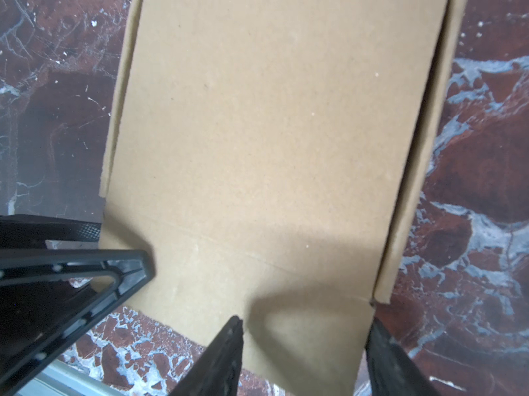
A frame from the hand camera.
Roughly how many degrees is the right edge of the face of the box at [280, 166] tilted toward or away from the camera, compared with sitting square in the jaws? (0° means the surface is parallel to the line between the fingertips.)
Toward by 14 degrees.

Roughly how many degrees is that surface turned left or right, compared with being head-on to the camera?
Left by 19 degrees.

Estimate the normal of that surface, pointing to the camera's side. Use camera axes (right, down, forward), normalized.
(-0.38, -0.02, -0.92)

